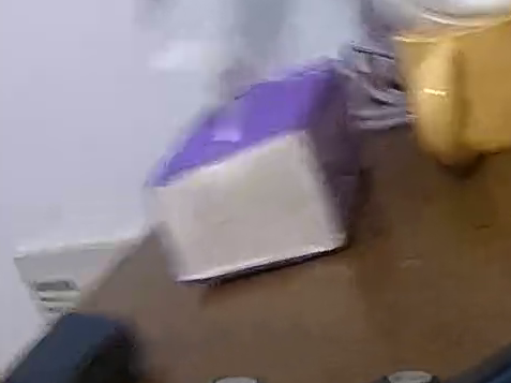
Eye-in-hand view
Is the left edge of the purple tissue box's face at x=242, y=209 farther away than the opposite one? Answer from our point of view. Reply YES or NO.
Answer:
YES
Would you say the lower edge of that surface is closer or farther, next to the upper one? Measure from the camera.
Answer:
Farther
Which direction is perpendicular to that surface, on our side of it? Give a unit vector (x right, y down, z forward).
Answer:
[-0.23, 0.40, -0.89]
